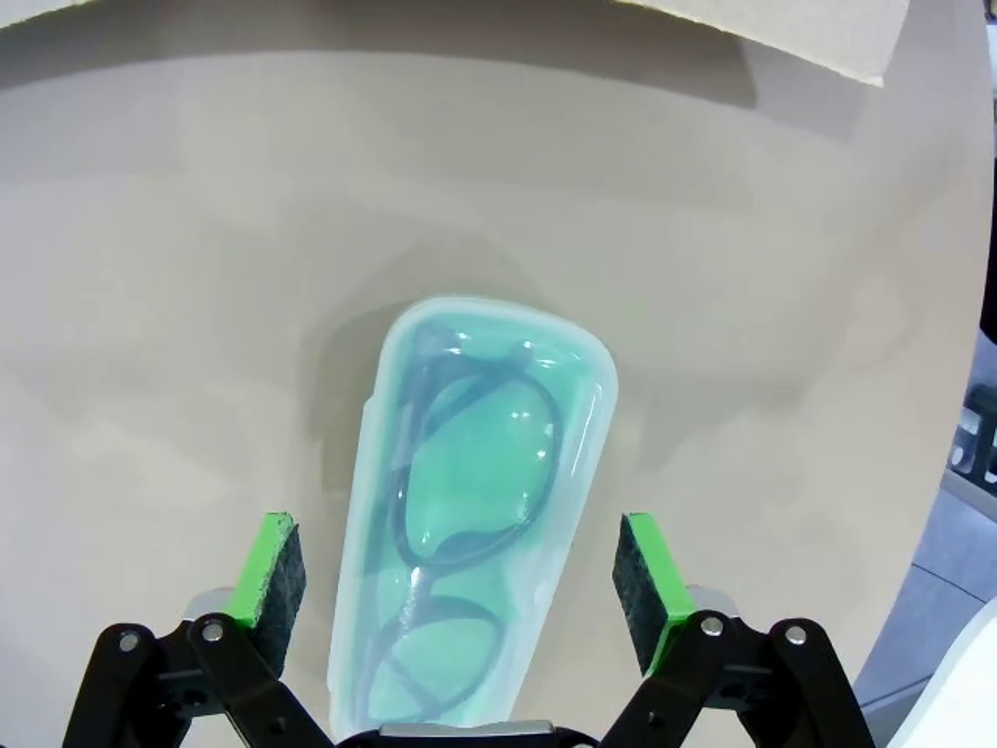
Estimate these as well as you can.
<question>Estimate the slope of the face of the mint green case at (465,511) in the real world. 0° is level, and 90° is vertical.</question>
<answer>2°</answer>
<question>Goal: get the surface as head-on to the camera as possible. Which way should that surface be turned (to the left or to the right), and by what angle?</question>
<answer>turn it 4° left</answer>
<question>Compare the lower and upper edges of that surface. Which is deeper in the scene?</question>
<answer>lower</answer>
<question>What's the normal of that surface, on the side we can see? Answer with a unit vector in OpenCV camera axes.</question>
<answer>x=0.12, y=0.24, z=-0.96</answer>
